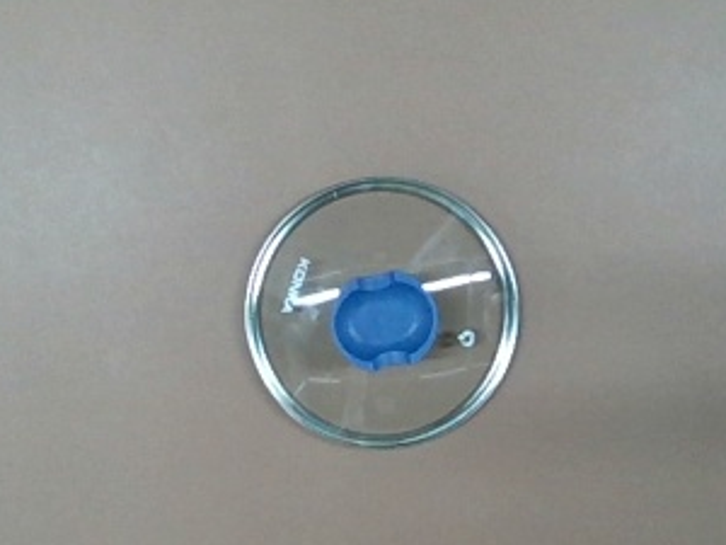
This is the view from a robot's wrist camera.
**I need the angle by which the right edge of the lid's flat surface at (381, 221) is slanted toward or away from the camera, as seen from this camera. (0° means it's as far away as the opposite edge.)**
away by 3°

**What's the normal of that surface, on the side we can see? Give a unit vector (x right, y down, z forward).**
(0.03, 0.02, -1.00)

